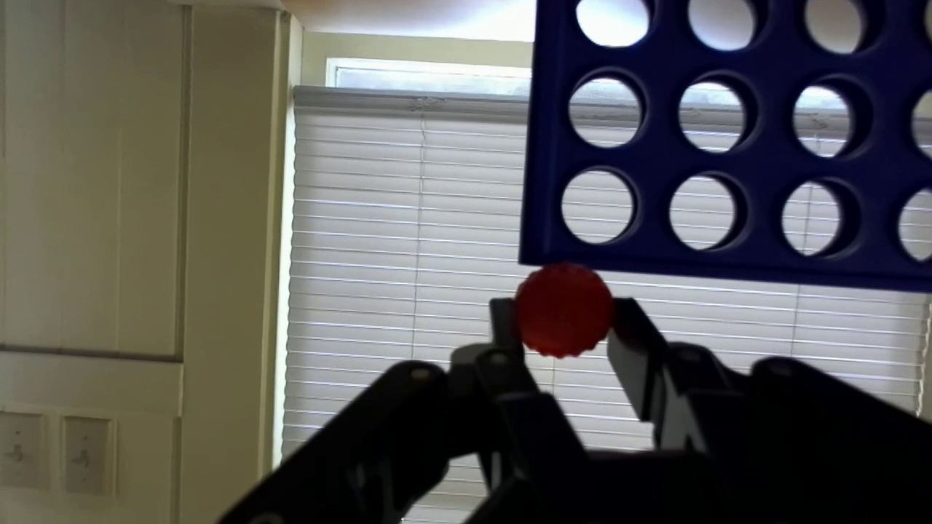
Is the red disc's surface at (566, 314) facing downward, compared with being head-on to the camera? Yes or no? Yes.
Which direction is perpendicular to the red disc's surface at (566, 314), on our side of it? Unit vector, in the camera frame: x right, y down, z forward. x=-0.03, y=0.09, z=-1.00
